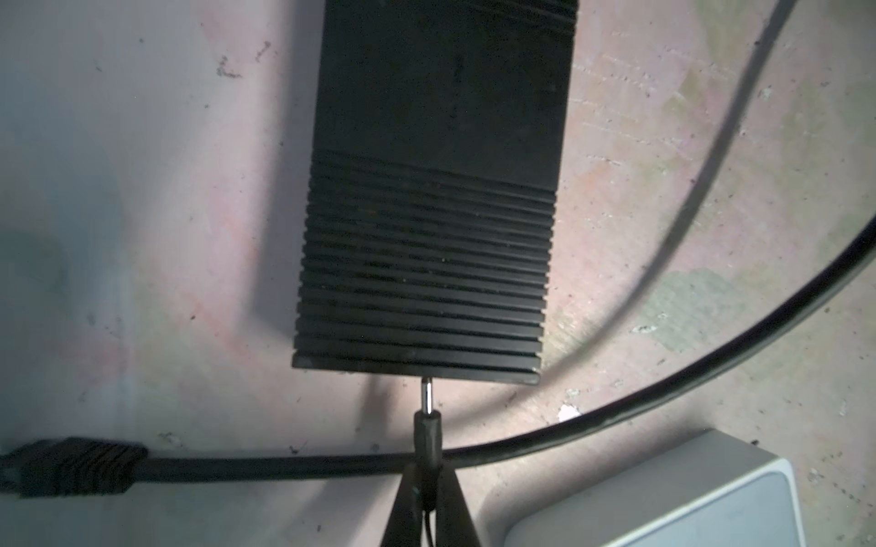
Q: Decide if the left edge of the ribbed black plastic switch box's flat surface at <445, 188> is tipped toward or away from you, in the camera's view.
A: Toward
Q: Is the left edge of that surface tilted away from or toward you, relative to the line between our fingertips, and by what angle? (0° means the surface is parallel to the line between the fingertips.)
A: Toward by 8°
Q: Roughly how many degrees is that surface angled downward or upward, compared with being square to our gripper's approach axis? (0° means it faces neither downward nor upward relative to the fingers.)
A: Up by 25°
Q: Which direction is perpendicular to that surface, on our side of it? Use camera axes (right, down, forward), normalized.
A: (0.19, -0.05, -0.98)
